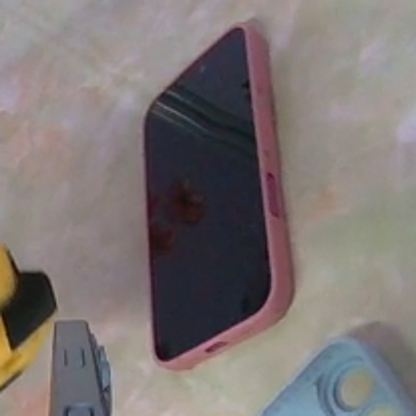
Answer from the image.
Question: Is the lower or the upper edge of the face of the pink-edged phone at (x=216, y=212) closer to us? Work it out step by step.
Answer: Normal (right, down, forward): x=-0.72, y=-0.36, z=-0.59
Result: The lower edge

